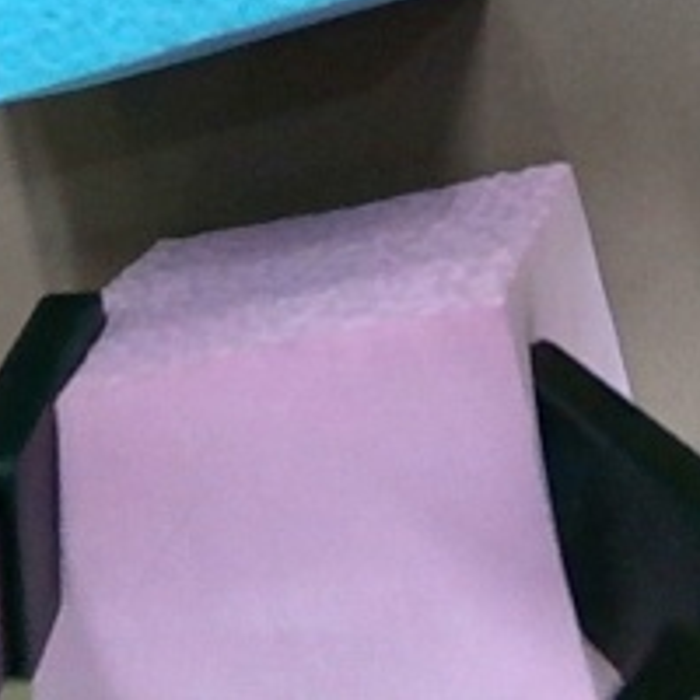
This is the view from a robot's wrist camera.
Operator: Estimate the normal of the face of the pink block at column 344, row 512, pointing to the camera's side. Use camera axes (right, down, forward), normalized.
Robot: [-0.16, 0.29, -0.94]
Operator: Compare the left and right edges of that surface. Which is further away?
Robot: left
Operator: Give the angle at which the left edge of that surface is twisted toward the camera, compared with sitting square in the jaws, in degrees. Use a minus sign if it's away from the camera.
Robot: -8
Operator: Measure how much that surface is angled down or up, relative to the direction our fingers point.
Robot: up by 9°
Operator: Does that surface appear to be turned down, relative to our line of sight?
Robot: yes
